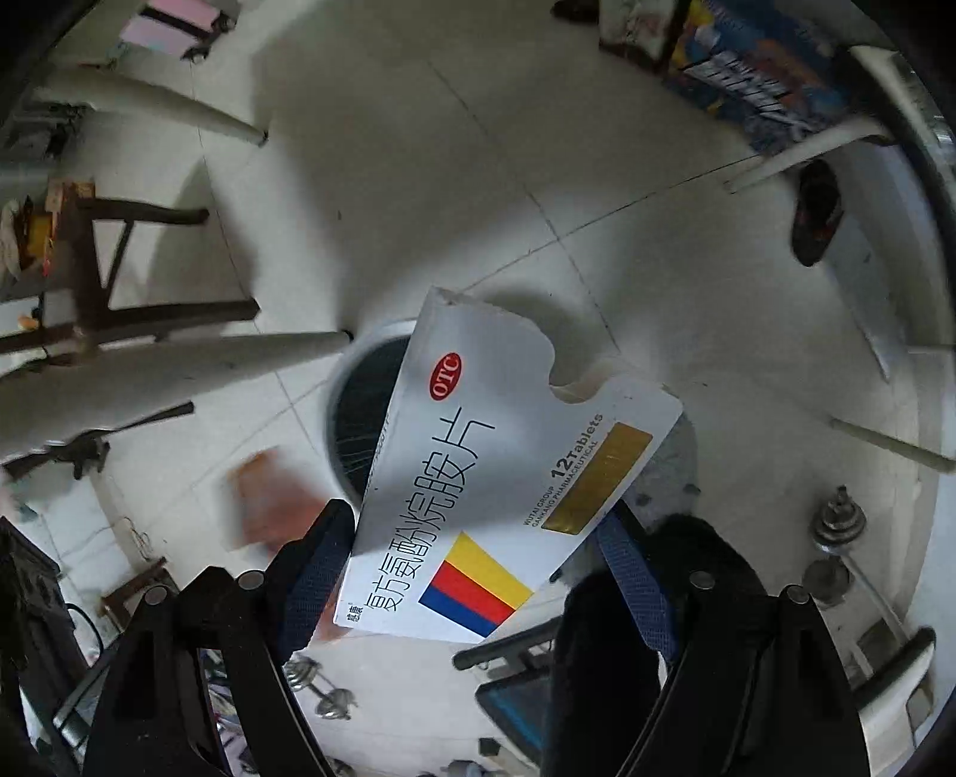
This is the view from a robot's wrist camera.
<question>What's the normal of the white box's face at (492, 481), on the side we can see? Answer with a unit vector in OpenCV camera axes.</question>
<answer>(0.07, 0.37, -0.93)</answer>
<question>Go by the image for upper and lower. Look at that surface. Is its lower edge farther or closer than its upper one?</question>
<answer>farther</answer>
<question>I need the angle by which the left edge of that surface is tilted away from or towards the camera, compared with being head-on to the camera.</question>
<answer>7 degrees towards</answer>
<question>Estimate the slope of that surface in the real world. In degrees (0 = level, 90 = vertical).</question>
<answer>20 degrees</answer>
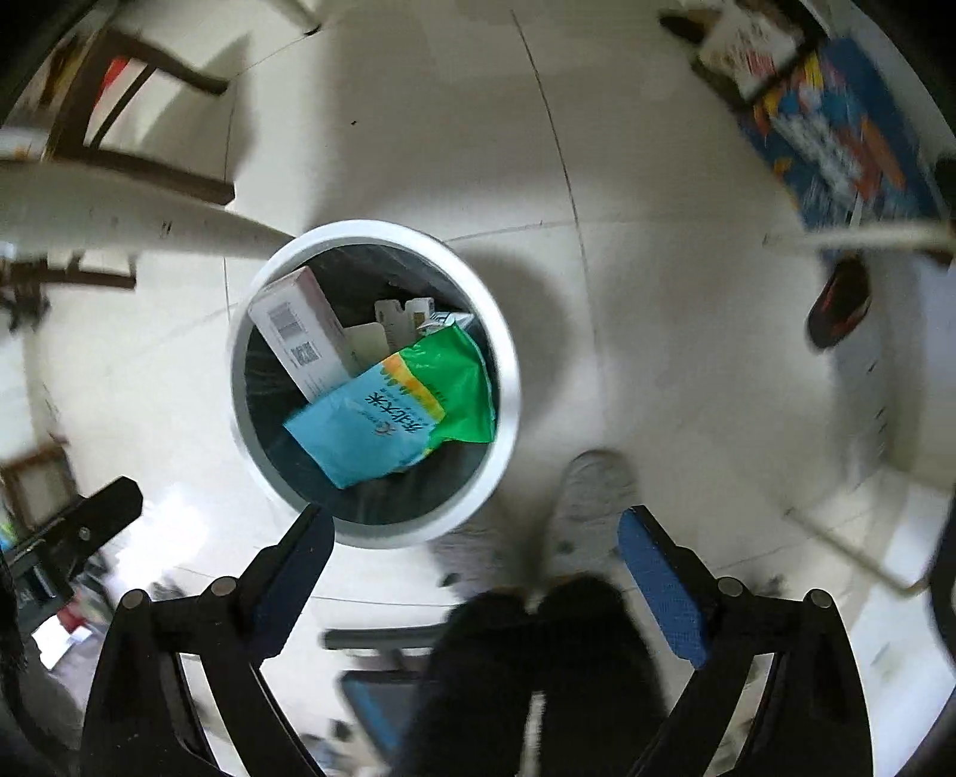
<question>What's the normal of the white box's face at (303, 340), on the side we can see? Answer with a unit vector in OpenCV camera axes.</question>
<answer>(0.14, 0.61, -0.78)</answer>
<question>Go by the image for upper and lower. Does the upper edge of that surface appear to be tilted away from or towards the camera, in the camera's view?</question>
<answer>towards</answer>
